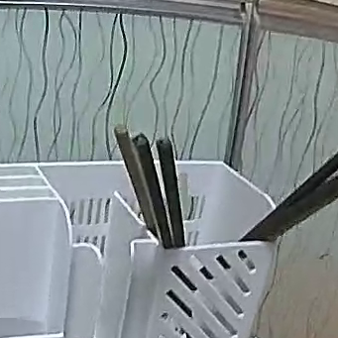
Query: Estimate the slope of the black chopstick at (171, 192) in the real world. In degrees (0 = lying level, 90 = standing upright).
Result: 56 degrees
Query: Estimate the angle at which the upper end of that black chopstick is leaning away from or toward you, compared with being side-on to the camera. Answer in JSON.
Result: {"direction": "toward", "degrees": 51}
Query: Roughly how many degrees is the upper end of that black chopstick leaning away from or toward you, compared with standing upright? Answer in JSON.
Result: {"direction": "toward", "degrees": 32}
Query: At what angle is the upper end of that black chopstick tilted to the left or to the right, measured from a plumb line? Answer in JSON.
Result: {"direction": "left", "degrees": 13}
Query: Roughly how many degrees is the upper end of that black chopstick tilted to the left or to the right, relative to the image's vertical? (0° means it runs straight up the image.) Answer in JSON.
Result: {"direction": "left", "degrees": 8}
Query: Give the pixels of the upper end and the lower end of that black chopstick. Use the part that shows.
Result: (163, 136) and (179, 248)
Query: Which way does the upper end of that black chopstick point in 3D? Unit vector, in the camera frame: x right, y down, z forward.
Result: x=-0.09, y=-0.66, z=-0.75
